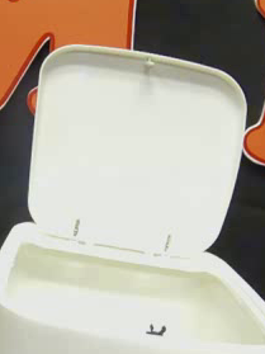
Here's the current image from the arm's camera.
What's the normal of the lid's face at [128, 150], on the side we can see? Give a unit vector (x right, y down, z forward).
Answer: (0.11, 0.16, -0.98)
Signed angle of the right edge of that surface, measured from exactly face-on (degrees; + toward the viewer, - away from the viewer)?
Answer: -6
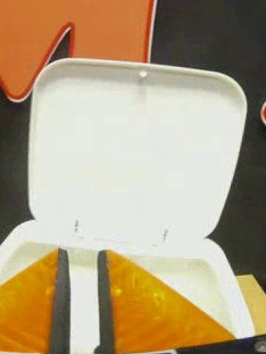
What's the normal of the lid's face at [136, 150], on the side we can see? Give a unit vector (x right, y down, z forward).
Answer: (-0.05, 0.40, -0.92)
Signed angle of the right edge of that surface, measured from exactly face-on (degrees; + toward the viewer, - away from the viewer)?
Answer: 3
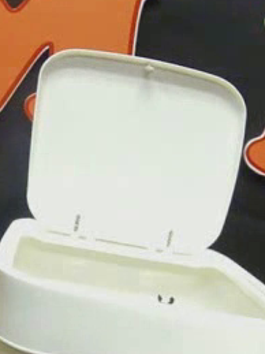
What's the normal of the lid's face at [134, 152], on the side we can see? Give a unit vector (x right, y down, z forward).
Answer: (0.12, 0.09, -0.99)
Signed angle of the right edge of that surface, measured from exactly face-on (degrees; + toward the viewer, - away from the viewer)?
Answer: -7
